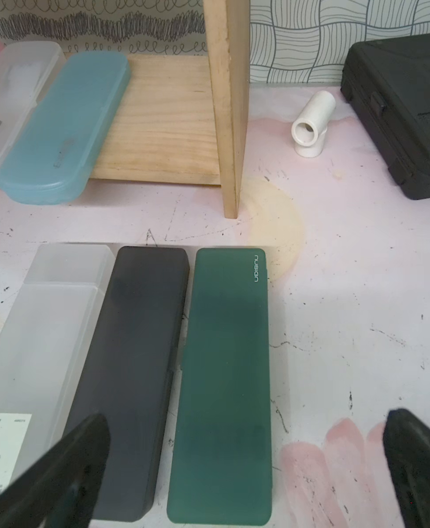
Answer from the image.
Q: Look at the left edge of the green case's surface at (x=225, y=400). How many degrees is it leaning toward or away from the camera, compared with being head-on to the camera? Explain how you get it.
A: Normal (right, down, forward): [-0.12, -0.52, -0.84]
Result: 5° away from the camera
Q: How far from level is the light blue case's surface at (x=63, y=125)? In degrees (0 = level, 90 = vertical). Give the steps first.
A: Normal (right, down, forward): [-0.11, -0.51, -0.86]
Up: [-0.09, -0.52, -0.85]
Result: 1°
